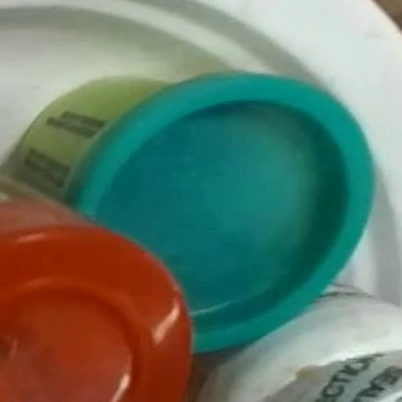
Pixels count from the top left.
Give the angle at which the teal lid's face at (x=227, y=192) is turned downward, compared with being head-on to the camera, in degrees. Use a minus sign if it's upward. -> 15
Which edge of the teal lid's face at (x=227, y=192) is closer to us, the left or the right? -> left
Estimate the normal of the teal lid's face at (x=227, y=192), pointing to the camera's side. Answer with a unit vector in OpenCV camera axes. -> [0.47, 0.23, -0.86]
